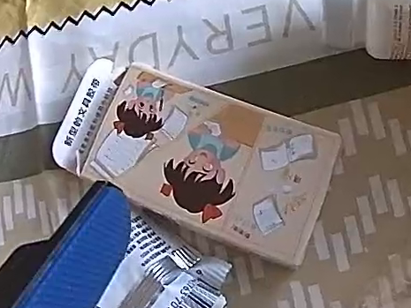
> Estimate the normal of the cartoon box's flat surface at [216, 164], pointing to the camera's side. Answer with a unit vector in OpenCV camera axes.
x=-0.20, y=-0.19, z=-0.96
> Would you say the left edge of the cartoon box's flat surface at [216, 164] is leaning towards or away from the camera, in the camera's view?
Away
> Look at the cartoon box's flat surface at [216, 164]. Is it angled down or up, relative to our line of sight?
Up
